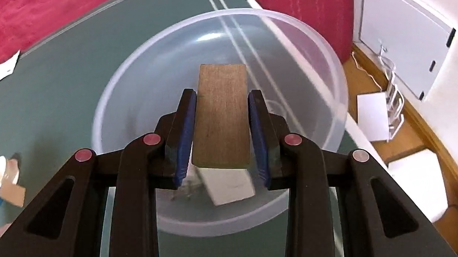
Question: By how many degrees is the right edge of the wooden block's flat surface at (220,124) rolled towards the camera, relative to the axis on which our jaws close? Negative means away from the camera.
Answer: 5

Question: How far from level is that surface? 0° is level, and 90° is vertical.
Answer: 17 degrees.

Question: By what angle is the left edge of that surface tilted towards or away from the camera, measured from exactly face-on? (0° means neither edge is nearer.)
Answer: 5 degrees away.

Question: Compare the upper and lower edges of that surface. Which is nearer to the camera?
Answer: Lower.

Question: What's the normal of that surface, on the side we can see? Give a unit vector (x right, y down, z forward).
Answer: x=-0.05, y=-0.26, z=-0.96

